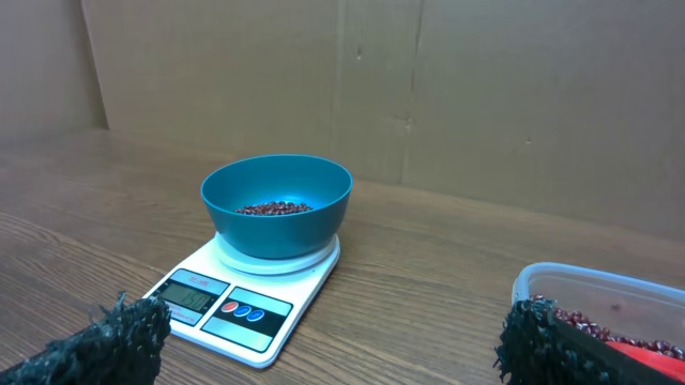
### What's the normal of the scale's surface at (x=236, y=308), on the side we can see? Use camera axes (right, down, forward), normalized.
x=-0.01, y=-0.85, z=-0.53

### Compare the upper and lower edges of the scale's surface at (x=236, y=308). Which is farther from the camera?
Upper

